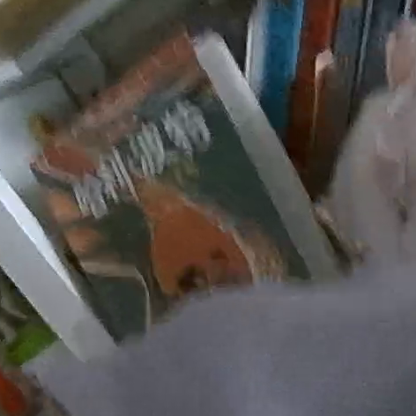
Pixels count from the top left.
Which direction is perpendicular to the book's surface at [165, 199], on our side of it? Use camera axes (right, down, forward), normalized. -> x=-0.53, y=0.22, z=-0.82
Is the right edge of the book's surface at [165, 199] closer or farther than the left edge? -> Closer
